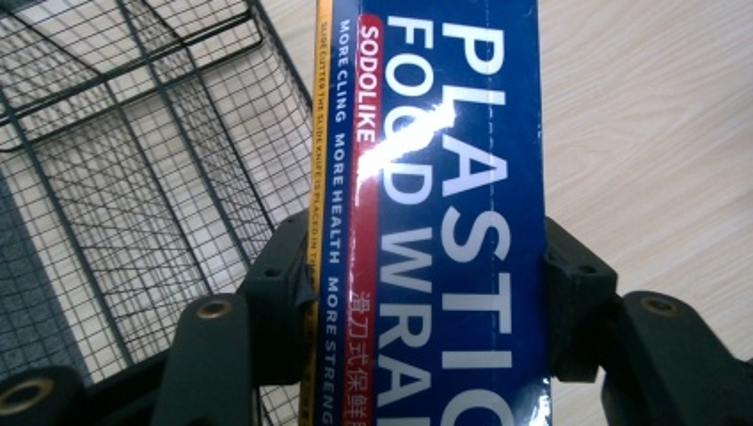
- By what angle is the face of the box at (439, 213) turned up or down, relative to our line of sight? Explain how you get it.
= Normal (right, down, forward): [0.16, -0.16, -0.97]
Result: up by 9 degrees
